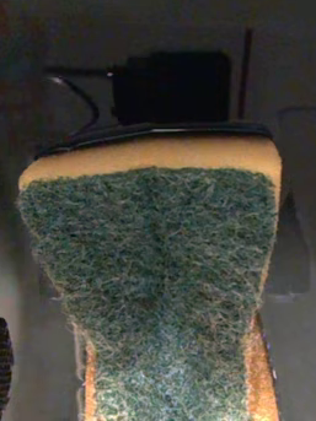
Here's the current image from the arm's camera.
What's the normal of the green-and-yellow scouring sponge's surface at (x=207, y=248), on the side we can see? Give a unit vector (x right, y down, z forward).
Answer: (-0.12, 0.35, -0.93)
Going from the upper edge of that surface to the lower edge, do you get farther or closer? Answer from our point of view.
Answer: Farther.
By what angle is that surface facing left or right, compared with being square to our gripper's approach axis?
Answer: 4° left.
